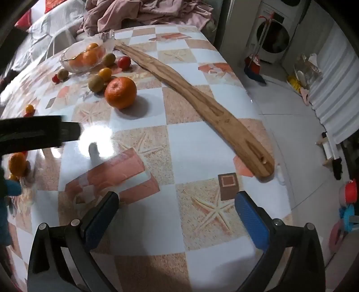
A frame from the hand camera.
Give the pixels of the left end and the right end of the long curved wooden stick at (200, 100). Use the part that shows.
(115, 44) and (271, 174)
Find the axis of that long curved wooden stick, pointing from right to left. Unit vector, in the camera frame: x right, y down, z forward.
[-0.63, -0.71, 0.32]
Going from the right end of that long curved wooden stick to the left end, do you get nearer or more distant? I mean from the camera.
More distant
